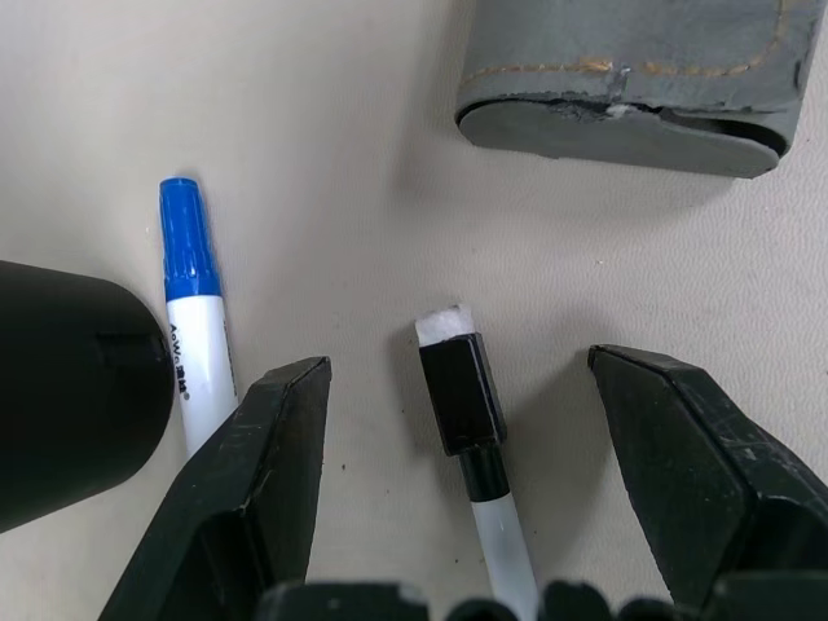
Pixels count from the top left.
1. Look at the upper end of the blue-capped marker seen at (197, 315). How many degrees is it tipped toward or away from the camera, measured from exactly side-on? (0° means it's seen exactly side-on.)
away by 7 deg
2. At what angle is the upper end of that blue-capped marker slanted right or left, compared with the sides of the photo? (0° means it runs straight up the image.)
left by 8 deg
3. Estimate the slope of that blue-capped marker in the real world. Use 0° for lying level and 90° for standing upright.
0 deg
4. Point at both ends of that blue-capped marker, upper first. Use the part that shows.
(178, 177) and (216, 450)
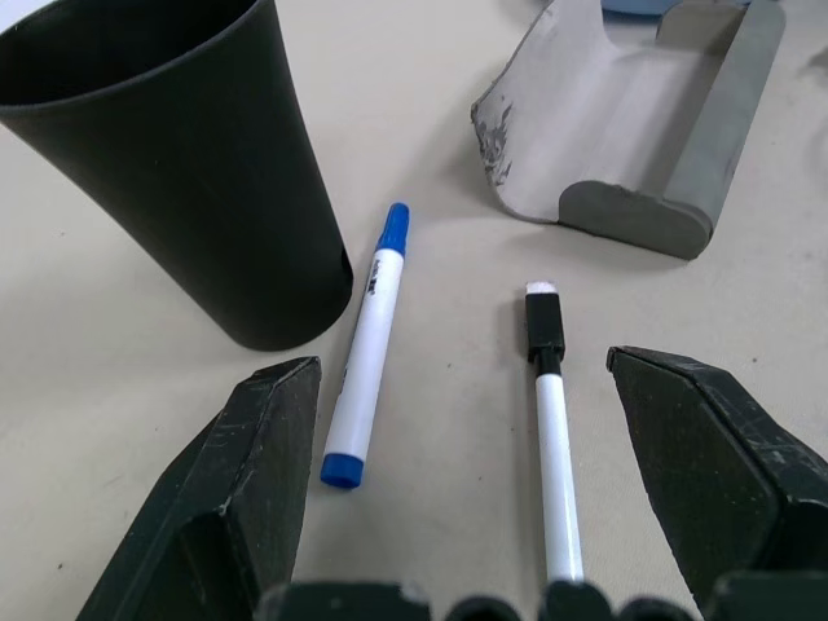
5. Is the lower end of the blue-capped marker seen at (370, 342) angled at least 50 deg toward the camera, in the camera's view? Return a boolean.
false
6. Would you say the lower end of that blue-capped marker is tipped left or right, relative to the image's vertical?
left
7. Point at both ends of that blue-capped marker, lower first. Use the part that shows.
(339, 487) and (399, 203)
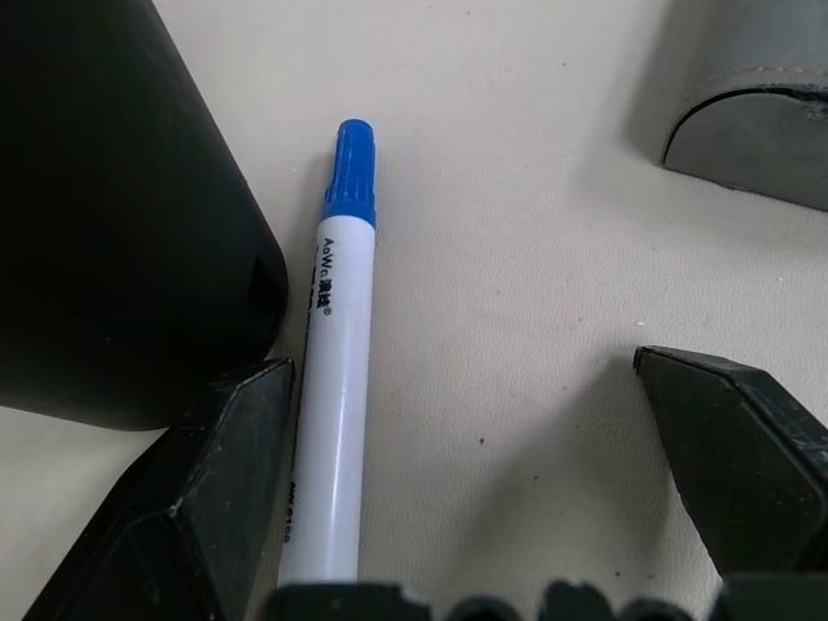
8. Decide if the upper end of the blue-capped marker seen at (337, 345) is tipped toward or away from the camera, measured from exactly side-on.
away
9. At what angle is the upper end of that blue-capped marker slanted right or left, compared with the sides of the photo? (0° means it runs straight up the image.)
right by 5 deg
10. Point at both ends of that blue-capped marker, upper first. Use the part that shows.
(356, 119) and (319, 584)
